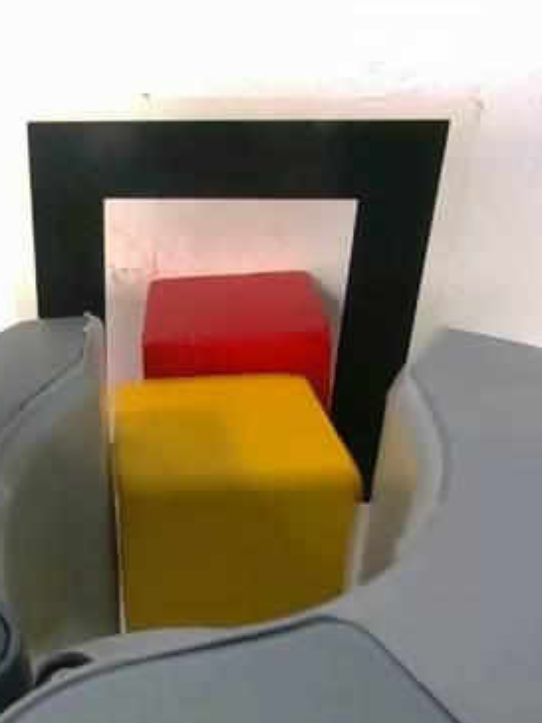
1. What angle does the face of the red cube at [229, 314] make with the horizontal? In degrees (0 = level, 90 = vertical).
90 degrees.
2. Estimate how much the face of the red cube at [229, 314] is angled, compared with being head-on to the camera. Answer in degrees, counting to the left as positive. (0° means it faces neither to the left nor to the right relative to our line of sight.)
-1
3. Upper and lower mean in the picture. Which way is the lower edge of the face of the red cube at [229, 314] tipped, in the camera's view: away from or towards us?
Towards.
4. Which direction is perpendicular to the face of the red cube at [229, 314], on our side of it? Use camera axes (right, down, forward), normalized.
x=0.04, y=-0.90, z=-0.43
